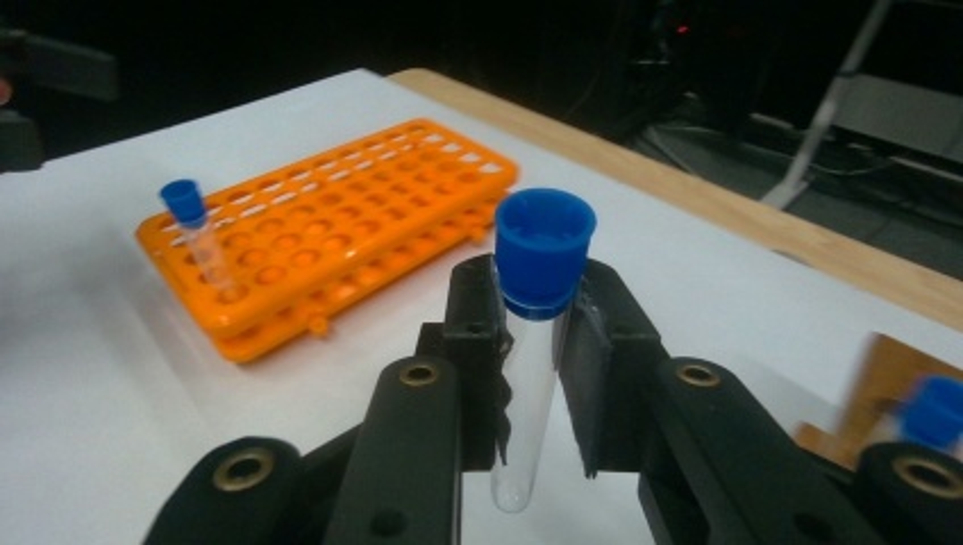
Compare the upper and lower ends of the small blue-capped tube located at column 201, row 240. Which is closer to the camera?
Upper
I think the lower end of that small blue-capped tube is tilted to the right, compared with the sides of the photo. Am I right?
Yes
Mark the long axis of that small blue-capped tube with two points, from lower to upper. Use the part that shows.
column 225, row 297 and column 176, row 180
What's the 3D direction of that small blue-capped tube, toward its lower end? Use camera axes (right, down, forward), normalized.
(-0.09, 0.69, 0.72)
